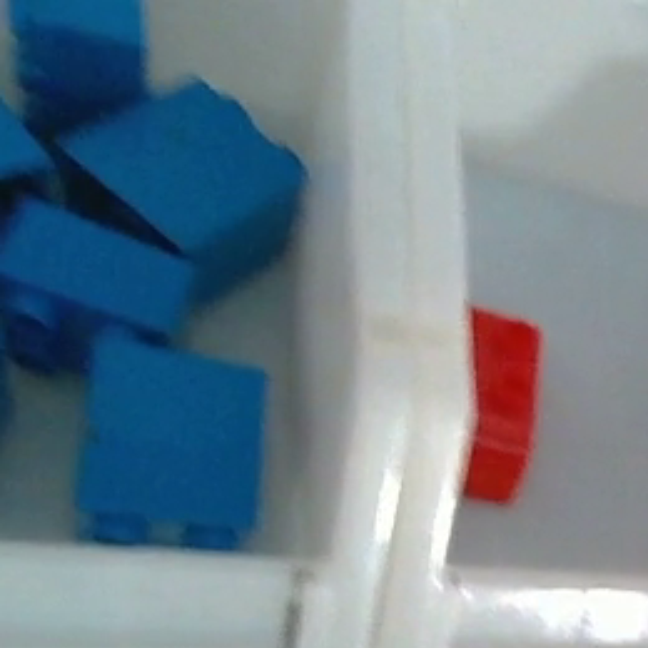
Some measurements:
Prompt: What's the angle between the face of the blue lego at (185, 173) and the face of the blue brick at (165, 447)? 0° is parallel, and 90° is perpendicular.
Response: 2 degrees.

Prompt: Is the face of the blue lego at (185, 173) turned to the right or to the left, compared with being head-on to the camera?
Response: Right.

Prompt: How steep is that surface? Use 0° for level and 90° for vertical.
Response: 2 degrees.

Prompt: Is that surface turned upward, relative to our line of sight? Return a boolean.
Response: True

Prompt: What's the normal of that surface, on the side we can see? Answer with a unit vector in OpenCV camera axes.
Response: (0.22, -0.51, -0.83)

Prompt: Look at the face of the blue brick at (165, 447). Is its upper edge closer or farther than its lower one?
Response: Farther.

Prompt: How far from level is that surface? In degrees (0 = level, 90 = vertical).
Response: 0 degrees.

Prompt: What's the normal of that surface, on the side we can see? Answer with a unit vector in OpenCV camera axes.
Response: (0.18, -0.52, -0.84)

